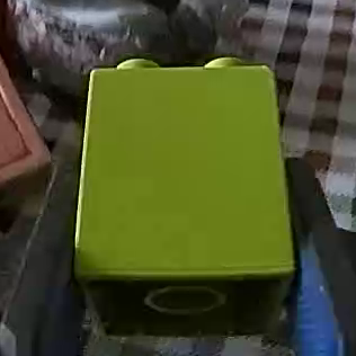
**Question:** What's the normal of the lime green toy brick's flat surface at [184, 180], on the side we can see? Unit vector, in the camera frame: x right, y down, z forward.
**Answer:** x=-0.04, y=-0.45, z=-0.89

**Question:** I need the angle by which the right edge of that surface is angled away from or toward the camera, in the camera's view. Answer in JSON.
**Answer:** {"direction": "toward", "degrees": 2}

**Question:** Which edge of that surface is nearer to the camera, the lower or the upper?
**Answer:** lower

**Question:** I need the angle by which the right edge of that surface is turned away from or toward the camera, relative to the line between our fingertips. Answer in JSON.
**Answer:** {"direction": "toward", "degrees": 2}

